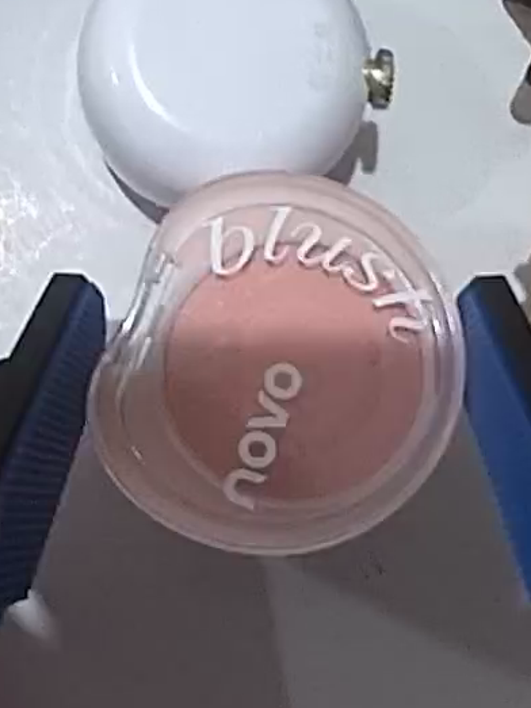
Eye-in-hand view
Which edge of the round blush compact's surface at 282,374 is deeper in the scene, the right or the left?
the right edge
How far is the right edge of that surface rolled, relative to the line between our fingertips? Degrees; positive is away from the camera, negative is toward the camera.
9
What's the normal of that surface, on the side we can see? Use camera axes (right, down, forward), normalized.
(0.16, -0.01, -0.99)
